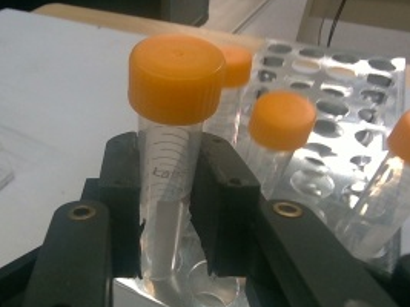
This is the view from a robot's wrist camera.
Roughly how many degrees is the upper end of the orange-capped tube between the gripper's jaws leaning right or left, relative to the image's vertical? right by 6 degrees
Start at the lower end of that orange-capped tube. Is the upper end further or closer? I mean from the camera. closer
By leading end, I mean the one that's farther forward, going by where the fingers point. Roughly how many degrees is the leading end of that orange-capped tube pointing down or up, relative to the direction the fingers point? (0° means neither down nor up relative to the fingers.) down by 59 degrees
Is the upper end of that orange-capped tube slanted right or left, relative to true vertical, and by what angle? right by 3 degrees
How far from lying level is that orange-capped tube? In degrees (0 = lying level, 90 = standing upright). 84 degrees
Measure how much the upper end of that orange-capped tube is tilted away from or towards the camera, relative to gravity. towards by 5 degrees
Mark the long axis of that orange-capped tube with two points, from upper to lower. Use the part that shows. [181, 34] and [155, 280]
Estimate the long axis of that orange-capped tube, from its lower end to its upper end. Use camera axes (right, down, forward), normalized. (0.15, -0.67, -0.72)
